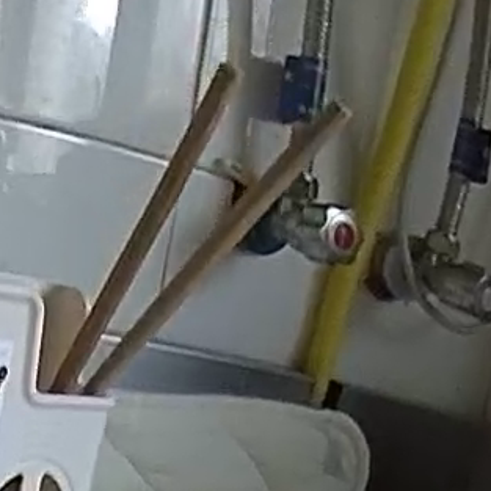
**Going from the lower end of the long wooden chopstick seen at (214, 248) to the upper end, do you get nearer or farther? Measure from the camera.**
Nearer

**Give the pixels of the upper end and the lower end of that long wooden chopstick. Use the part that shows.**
(342, 105) and (86, 395)

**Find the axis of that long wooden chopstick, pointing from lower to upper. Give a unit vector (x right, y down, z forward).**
x=0.64, y=-0.73, z=-0.24

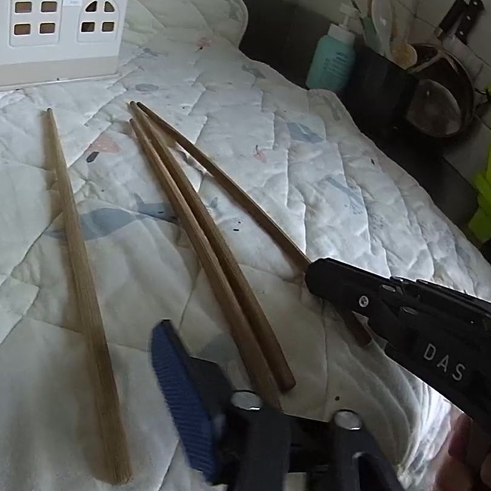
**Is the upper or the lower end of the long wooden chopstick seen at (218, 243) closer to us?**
Lower

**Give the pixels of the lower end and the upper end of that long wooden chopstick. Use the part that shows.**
(288, 391) and (130, 103)

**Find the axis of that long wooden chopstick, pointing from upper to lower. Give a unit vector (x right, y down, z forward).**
x=0.45, y=0.72, z=-0.52

